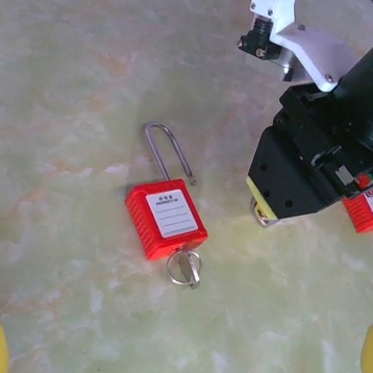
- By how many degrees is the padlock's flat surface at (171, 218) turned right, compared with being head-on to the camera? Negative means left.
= 26
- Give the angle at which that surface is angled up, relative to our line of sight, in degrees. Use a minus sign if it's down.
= 28
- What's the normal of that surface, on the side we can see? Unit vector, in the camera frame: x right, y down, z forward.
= [0.42, -0.50, -0.76]
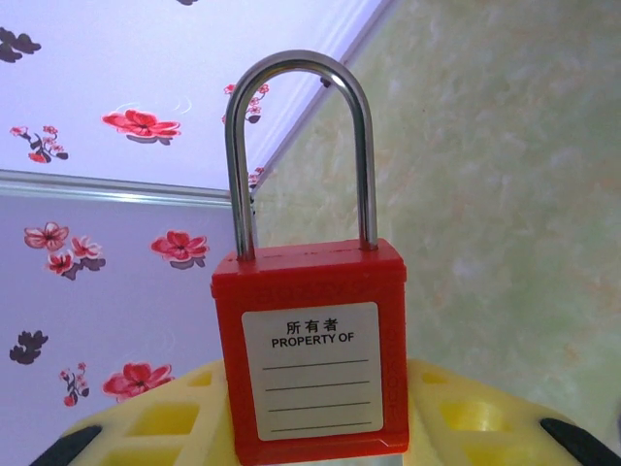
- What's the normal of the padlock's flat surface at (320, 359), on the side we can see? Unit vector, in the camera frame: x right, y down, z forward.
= [0.00, 0.18, -0.98]
